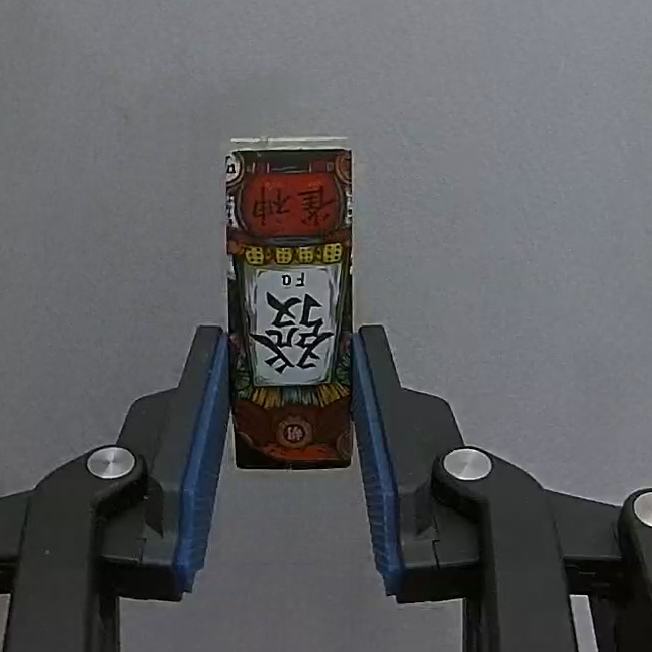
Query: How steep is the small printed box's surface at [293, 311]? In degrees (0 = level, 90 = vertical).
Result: 9°
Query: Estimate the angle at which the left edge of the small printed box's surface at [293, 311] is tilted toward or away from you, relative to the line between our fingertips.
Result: 4° toward
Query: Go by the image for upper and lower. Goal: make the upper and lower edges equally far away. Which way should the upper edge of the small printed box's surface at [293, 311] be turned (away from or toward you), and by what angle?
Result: Turn it 15° away from me
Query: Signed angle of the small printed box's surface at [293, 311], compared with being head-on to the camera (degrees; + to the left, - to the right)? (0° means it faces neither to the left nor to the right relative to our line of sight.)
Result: -4
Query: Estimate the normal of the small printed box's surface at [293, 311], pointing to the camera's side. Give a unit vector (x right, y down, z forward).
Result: [0.12, 0.28, -0.95]
